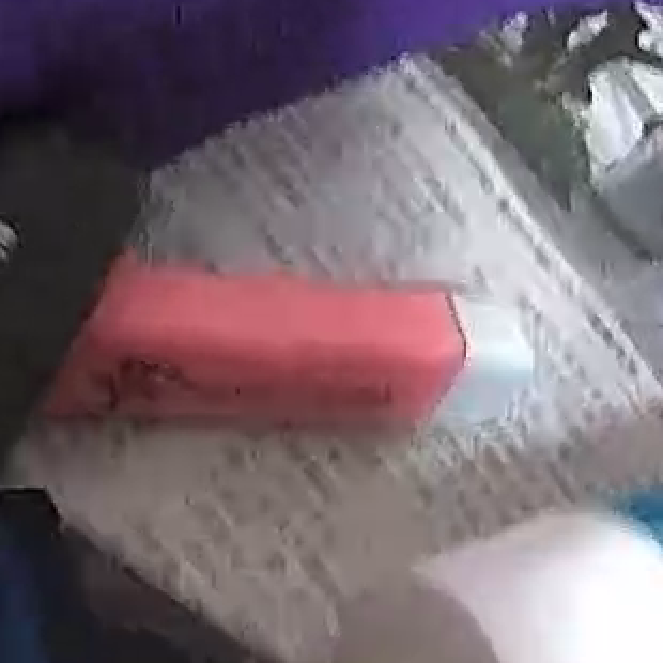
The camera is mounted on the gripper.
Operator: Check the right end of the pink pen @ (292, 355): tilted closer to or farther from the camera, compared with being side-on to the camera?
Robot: Farther
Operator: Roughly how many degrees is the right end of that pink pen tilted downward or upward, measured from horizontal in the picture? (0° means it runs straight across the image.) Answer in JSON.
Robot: {"direction": "down", "degrees": 3}
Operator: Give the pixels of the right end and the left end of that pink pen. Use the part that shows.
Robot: (533, 367) and (50, 339)
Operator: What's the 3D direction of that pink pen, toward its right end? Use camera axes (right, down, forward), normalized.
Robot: (0.88, 0.06, 0.47)
